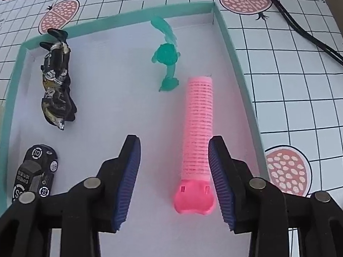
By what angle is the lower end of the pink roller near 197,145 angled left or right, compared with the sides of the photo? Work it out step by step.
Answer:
Ends: lower 193,214; upper 199,76
Result: 3° left
